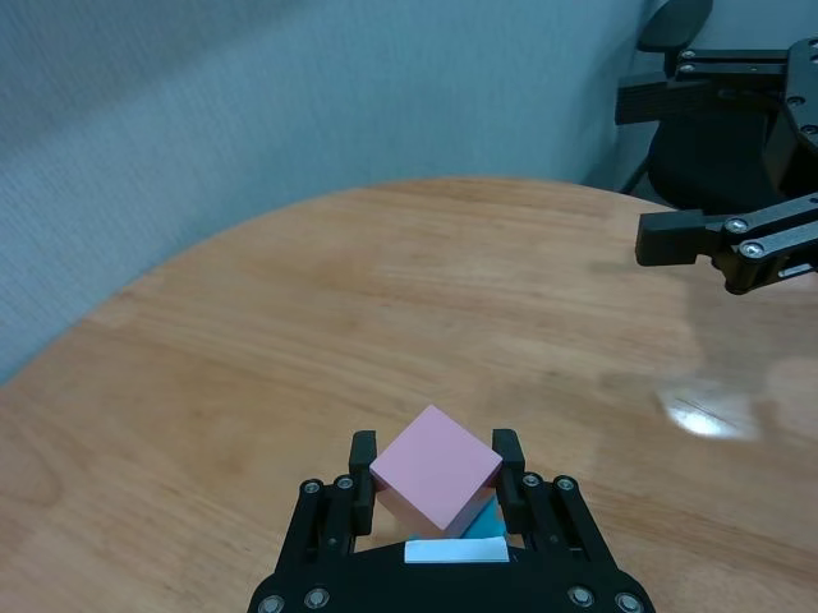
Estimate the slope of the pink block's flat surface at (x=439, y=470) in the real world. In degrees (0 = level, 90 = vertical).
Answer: 8 degrees.
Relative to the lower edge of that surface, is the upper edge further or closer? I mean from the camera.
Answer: Further.
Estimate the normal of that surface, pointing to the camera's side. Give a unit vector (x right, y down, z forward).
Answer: x=-0.01, y=-0.63, z=-0.78
